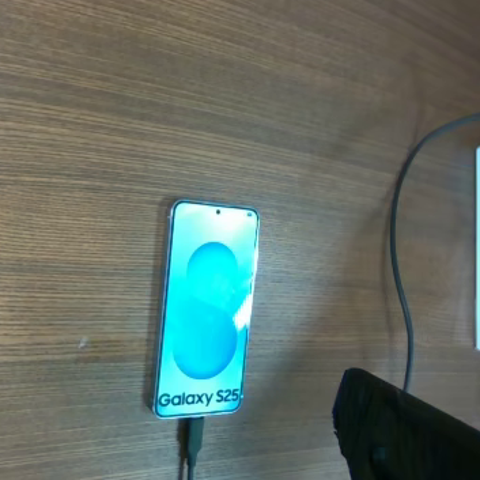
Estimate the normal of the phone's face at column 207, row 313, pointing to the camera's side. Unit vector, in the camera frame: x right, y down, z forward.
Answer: x=0.59, y=0.05, z=-0.81
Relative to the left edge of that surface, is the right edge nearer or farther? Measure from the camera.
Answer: Farther.
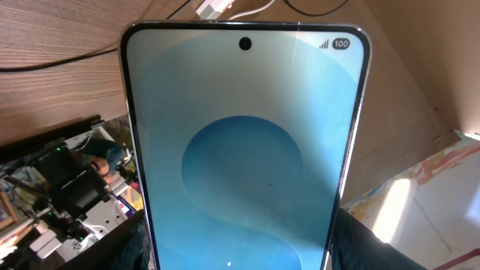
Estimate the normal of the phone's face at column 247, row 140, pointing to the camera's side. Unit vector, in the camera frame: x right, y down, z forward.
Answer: x=-0.01, y=0.34, z=-0.94
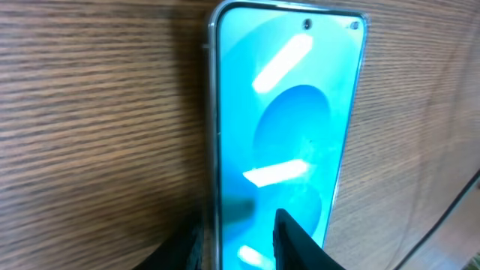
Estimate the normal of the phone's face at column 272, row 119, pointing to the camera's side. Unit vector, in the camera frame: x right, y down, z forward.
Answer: x=0.47, y=0.33, z=-0.82
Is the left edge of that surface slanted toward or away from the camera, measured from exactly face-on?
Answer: Toward the camera.
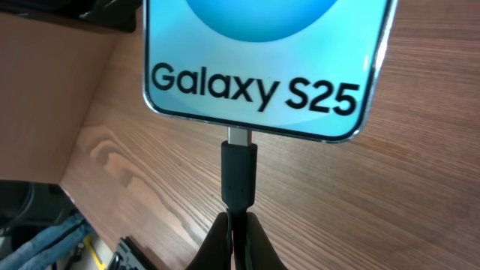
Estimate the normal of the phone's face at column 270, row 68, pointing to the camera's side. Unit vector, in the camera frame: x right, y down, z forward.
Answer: x=-0.25, y=0.20, z=-0.95
